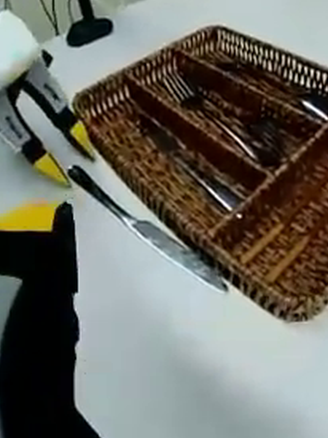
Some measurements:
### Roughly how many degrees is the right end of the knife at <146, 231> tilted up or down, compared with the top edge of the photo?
down by 36 degrees

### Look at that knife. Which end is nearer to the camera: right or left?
right

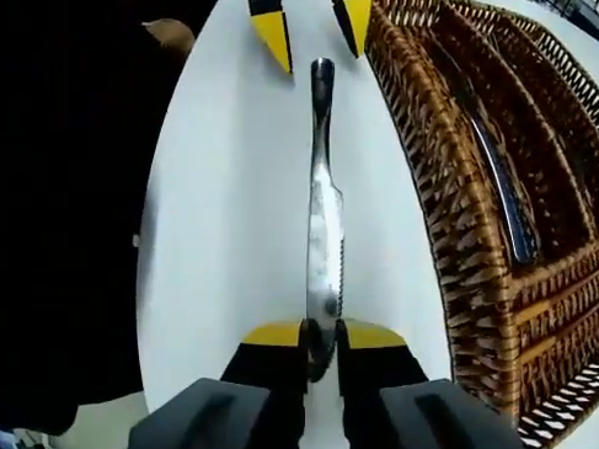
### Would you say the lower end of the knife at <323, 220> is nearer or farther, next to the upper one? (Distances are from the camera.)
nearer

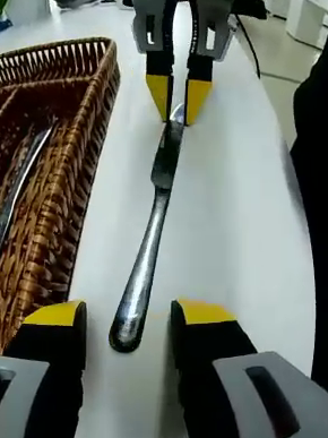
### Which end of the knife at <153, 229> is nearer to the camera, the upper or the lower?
lower

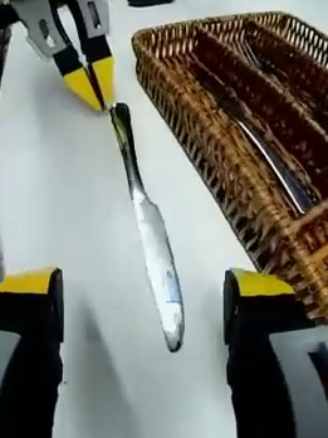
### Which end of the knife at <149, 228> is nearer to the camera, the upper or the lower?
lower

